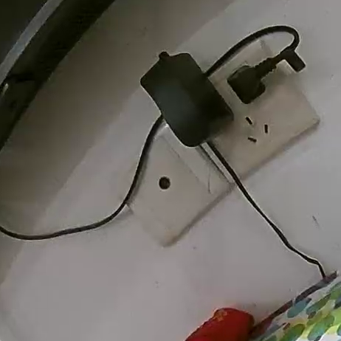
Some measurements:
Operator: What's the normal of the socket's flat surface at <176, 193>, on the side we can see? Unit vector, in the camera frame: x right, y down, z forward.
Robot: (-0.40, 0.25, -0.88)
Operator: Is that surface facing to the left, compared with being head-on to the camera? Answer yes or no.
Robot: Yes
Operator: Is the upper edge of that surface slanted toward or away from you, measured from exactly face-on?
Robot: Toward
